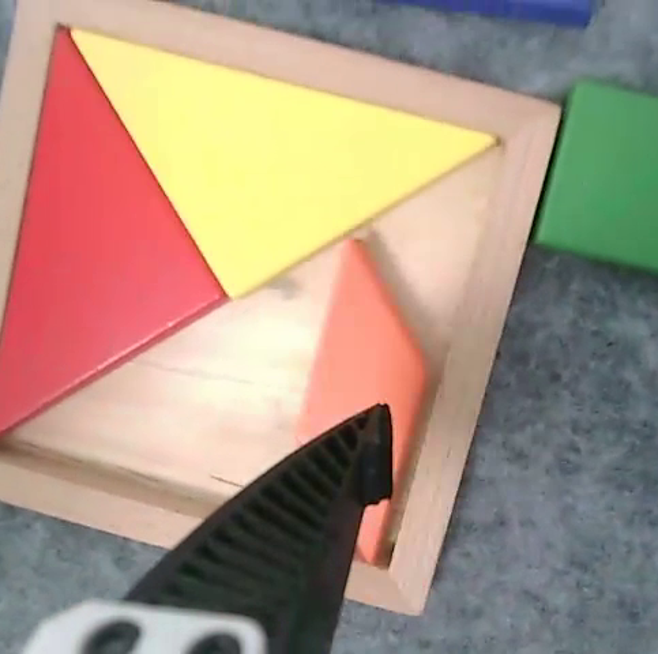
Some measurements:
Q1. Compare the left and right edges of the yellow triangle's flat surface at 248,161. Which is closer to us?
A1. Right

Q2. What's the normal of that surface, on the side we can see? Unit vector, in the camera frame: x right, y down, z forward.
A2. (-0.18, 0.14, -0.97)

